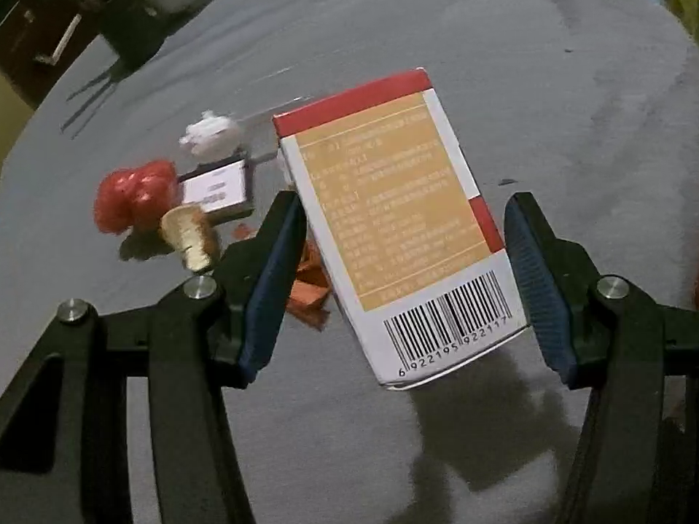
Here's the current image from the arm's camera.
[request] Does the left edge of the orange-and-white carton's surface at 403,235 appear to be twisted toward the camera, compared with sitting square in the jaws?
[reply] Yes
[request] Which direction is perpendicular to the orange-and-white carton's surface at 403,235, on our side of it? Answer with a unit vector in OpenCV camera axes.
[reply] (0.07, 0.04, -1.00)
